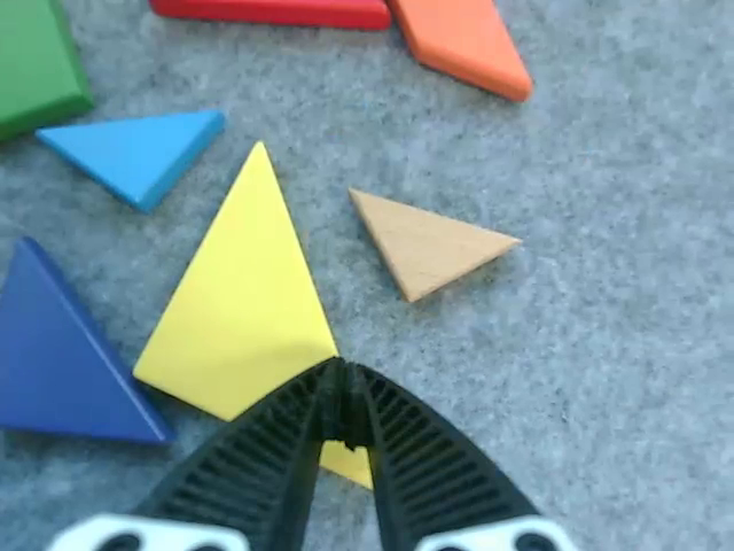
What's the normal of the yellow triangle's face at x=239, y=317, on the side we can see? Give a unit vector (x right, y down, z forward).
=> (0.01, -0.15, -0.99)
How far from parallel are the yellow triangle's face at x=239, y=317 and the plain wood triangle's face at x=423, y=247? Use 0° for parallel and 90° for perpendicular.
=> 1 degree
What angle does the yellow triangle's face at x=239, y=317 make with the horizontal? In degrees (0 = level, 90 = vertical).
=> 1 degree
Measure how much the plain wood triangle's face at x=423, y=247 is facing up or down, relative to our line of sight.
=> up by 13 degrees
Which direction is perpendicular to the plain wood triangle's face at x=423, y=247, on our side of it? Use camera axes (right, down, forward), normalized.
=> (0.01, -0.16, -0.99)
